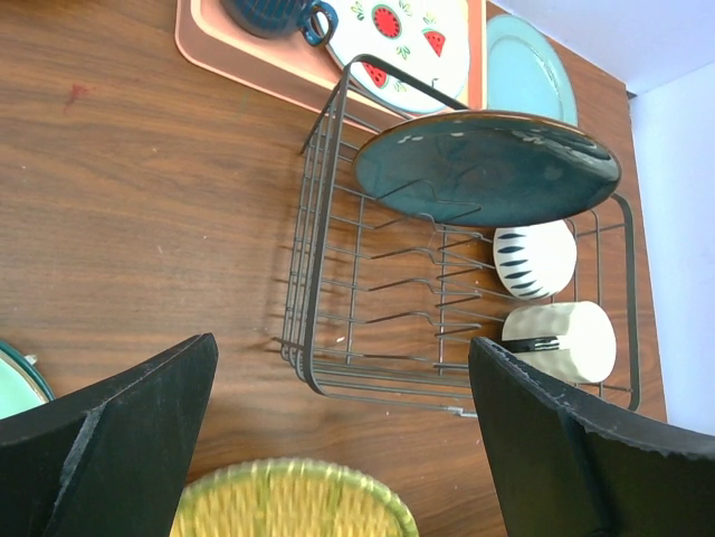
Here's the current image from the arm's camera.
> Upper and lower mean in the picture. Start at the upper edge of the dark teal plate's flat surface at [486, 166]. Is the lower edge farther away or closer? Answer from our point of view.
farther away
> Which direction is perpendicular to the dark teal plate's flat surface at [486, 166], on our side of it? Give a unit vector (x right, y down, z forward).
[-0.13, 0.97, -0.20]
